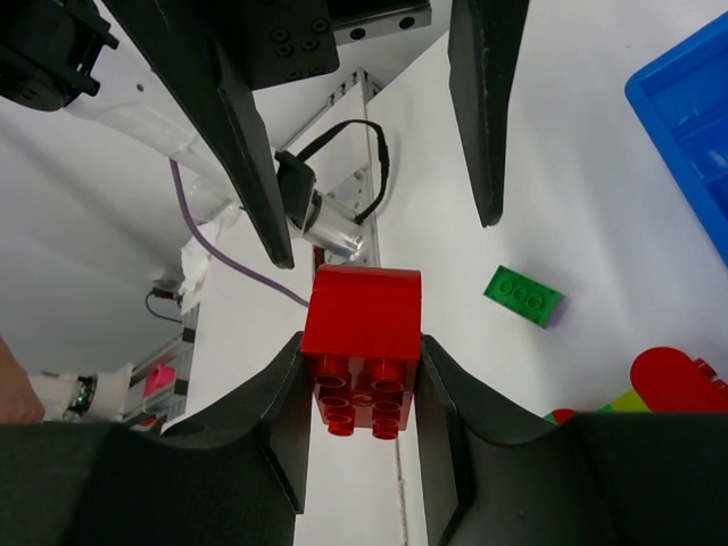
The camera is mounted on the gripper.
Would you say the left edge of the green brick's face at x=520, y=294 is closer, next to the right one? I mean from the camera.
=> Nope.
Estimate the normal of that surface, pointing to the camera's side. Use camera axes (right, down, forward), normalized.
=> [-0.71, -0.32, -0.62]
